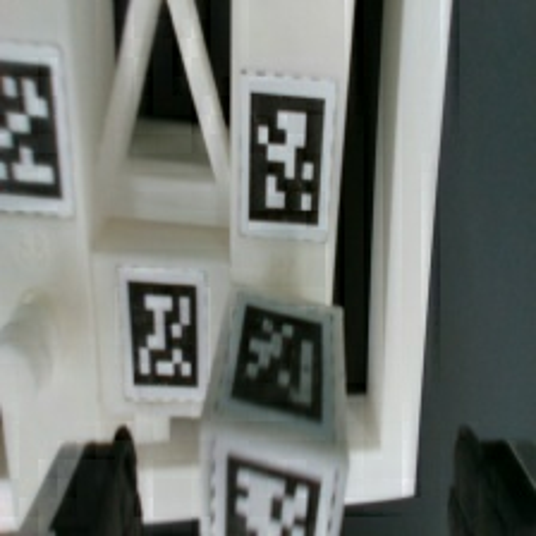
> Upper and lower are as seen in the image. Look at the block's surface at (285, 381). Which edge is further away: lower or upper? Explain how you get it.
Normal (right, down, forward): (0.07, -0.81, -0.58)
Result: the upper edge
